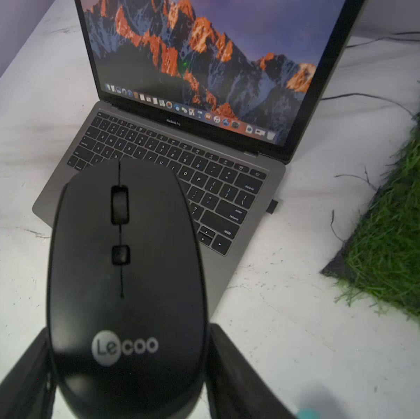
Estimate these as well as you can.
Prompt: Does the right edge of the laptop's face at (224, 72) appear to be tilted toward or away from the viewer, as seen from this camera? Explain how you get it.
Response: Normal (right, down, forward): (-0.46, 0.68, -0.57)
Result: Toward the viewer.

